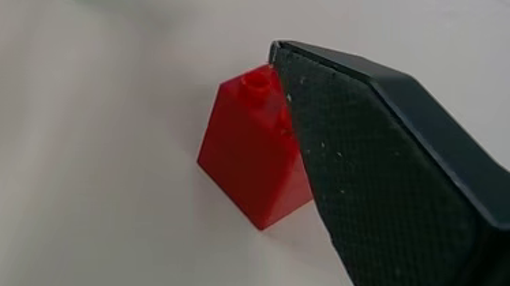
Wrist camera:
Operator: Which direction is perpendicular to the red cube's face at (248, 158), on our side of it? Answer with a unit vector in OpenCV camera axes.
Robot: (-0.69, 0.38, -0.62)
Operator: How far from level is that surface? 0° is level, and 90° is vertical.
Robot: 89 deg
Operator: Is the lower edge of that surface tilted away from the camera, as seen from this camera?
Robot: yes
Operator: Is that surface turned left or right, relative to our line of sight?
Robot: left
